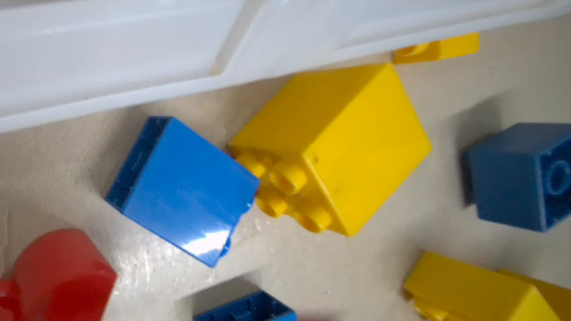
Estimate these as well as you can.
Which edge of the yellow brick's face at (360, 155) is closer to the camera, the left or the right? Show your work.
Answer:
Normal (right, down, forward): x=0.71, y=0.12, z=-0.70
Result: Left.
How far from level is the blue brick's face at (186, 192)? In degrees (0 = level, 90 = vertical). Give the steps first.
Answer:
Normal (right, down, forward): x=0.70, y=0.13, z=-0.71
Up: x=0.70, y=0.15, z=-0.70
Result: 1°.
